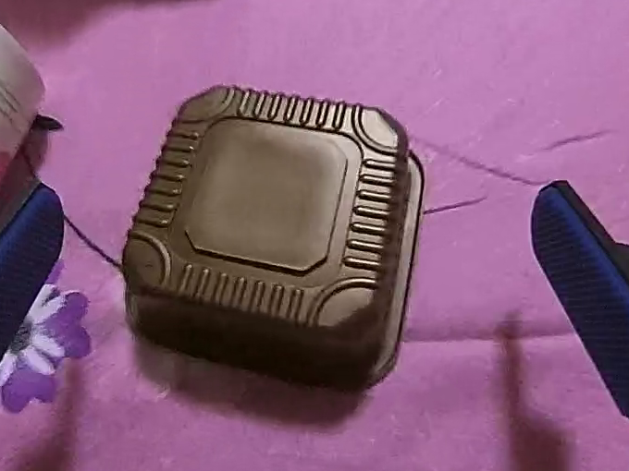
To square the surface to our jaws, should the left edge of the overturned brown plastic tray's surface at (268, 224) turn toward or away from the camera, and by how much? Turn it toward the camera by 3°.
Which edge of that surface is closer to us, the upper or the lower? The lower edge.
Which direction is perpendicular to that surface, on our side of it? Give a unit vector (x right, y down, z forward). [-0.02, -0.35, -0.94]
